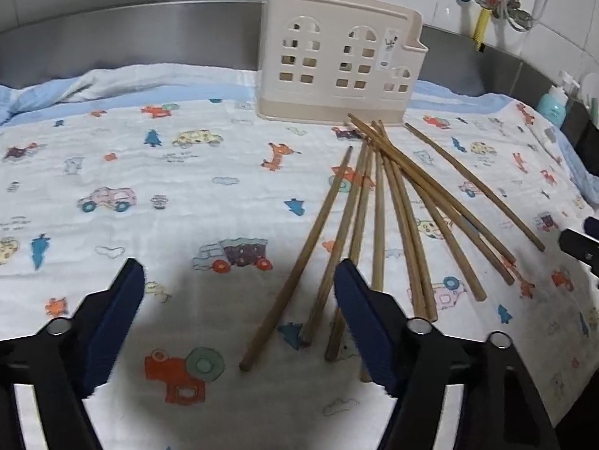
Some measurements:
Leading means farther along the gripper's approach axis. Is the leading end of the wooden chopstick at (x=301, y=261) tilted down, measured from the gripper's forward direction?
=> no
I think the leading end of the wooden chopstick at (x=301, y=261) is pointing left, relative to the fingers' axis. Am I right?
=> no
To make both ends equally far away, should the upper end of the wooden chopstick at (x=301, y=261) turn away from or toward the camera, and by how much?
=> turn it 41 deg toward the camera
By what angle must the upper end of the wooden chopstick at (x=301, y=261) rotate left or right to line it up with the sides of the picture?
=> turn it 26 deg left
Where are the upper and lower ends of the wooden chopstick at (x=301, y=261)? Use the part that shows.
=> (x=351, y=146) and (x=243, y=371)
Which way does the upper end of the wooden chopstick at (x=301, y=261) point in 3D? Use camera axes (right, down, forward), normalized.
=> [0.35, -0.68, 0.64]
